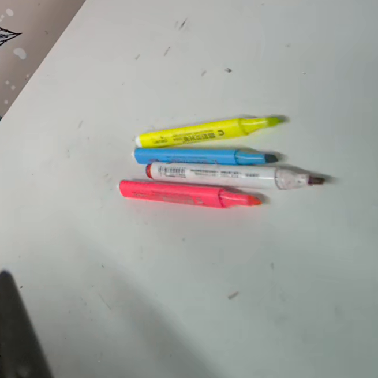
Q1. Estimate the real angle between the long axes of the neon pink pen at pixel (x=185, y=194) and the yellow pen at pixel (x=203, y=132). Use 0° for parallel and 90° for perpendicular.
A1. 8°

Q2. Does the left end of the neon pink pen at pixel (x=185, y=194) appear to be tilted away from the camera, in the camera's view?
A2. Yep

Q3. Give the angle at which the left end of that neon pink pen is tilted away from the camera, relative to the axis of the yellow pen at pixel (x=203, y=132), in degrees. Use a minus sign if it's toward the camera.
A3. 4

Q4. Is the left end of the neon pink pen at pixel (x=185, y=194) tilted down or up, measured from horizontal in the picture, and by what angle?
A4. 5° up

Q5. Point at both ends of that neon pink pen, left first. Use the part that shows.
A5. (x=119, y=188) and (x=261, y=201)

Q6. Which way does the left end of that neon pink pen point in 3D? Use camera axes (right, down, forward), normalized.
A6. (-0.86, -0.01, 0.51)

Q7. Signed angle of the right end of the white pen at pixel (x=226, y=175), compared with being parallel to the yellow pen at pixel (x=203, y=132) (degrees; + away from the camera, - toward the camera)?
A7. -3

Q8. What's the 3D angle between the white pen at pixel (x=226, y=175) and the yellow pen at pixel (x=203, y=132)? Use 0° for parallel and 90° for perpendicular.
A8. 7°

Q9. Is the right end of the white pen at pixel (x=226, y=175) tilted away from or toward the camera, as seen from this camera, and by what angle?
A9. 25° toward

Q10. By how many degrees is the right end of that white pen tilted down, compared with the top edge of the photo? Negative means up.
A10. 3

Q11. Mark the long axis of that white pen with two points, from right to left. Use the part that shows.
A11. (x=323, y=181) and (x=146, y=171)

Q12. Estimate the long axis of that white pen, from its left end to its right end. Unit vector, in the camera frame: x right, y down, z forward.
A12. (0.88, 0.02, -0.48)

